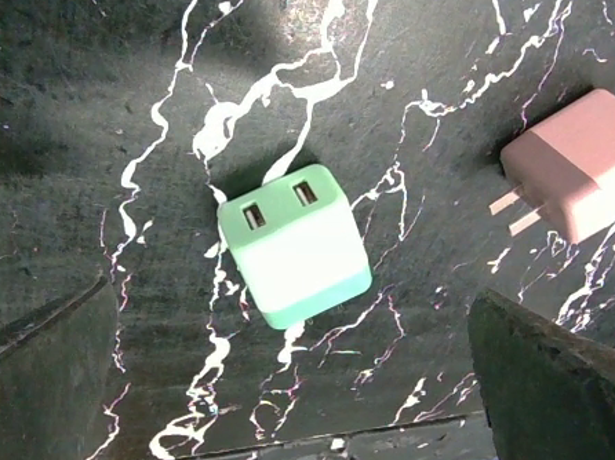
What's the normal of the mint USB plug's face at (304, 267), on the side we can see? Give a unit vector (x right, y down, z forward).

x=0.37, y=0.56, z=-0.74

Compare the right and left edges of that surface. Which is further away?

right

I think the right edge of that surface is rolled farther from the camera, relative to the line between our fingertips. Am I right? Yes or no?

yes

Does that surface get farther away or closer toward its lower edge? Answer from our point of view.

farther away

